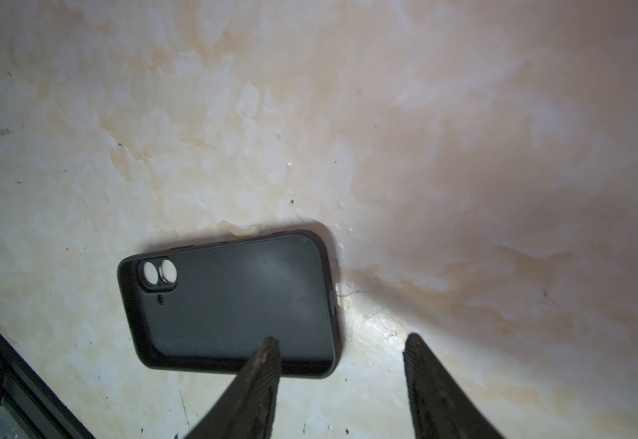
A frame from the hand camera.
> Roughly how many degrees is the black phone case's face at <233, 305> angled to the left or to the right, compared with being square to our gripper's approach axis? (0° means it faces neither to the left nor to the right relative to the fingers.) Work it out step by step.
Normal (right, down, forward): [-0.39, 0.13, -0.91]
Fingers: [0.07, -0.49, 0.87]
Result: 20 deg to the left
